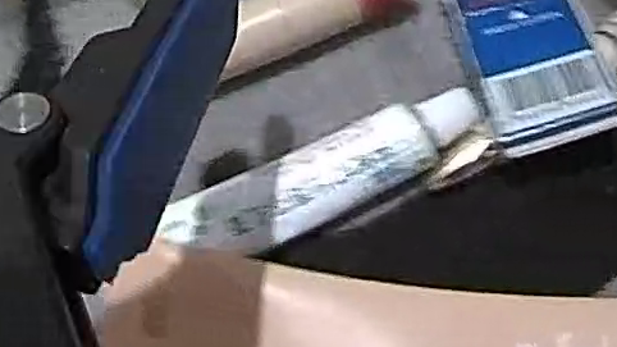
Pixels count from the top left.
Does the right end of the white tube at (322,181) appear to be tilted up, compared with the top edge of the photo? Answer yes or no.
yes
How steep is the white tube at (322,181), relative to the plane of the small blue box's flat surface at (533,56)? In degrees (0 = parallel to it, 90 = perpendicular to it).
0 degrees
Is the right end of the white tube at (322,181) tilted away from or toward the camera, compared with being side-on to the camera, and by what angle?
1 degree away
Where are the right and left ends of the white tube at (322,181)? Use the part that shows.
(476,102) and (164,250)
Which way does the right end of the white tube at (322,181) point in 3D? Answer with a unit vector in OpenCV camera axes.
[0.89, -0.45, 0.00]
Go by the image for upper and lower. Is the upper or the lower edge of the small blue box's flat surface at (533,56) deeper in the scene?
upper
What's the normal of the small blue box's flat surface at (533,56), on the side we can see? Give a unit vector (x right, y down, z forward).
[-0.25, -0.50, -0.83]
